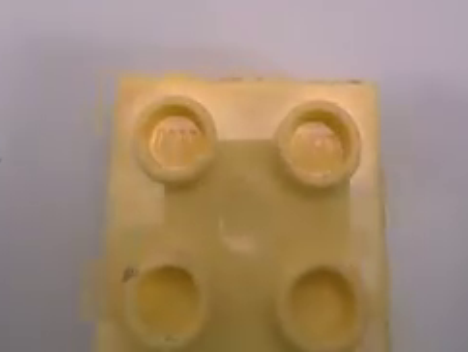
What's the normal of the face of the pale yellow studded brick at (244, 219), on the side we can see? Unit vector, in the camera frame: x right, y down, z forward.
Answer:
(0.04, -0.08, -1.00)
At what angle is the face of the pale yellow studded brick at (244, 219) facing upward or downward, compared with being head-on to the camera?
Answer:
Upward by 1 degree
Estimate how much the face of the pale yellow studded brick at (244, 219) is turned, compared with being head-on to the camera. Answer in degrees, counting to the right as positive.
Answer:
3
